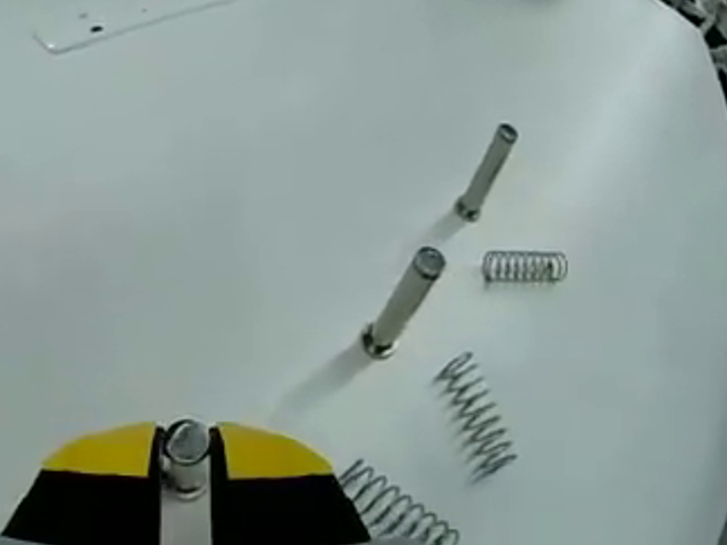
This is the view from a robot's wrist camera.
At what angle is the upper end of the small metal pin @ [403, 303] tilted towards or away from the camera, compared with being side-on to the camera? 52° towards
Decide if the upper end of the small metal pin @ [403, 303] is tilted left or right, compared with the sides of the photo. right
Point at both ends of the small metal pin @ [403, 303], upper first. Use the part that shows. [436, 250] and [368, 355]
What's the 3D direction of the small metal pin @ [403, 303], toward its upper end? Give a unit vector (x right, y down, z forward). x=0.27, y=-0.58, z=-0.77
